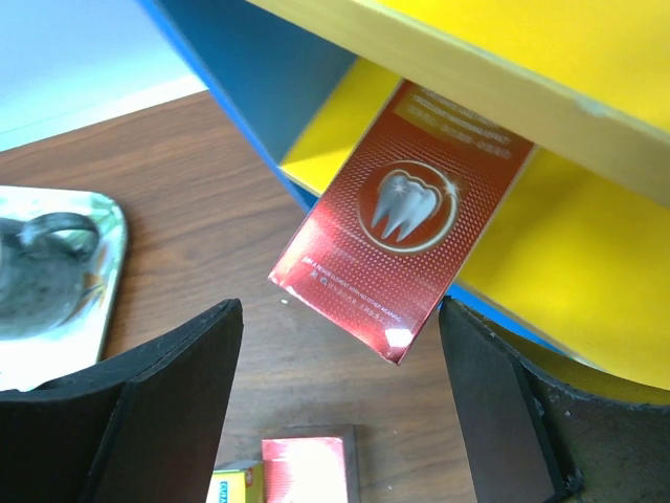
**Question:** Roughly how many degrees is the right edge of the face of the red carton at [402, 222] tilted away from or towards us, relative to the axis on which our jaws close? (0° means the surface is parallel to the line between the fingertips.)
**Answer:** 12° towards

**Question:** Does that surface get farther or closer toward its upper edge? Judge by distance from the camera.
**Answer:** farther

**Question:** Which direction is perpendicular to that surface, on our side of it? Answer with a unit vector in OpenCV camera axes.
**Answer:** [-0.23, -0.16, -0.96]

